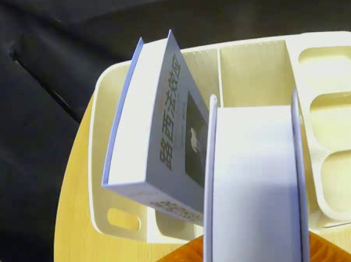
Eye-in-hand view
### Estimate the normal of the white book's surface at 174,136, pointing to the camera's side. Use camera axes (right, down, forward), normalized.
x=0.91, y=-0.17, z=-0.37

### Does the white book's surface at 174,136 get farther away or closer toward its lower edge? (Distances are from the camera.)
closer

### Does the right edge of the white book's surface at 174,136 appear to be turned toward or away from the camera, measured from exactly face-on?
away

